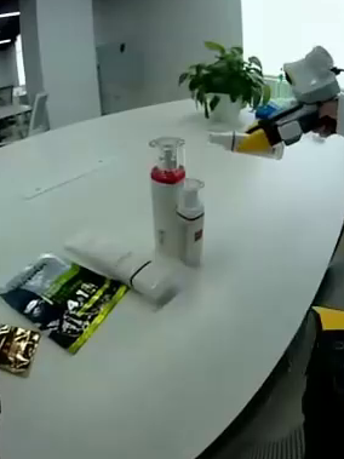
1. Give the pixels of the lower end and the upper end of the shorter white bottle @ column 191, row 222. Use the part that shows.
column 192, row 265 and column 189, row 178
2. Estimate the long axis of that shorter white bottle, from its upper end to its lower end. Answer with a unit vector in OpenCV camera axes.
[0.06, 0.84, 0.54]
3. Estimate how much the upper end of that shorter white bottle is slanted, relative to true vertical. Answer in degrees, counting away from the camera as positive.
4
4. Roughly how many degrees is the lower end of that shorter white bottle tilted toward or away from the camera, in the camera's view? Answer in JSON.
{"direction": "away", "degrees": 32}
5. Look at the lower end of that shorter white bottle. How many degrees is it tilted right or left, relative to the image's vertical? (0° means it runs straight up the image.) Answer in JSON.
{"direction": "right", "degrees": 2}
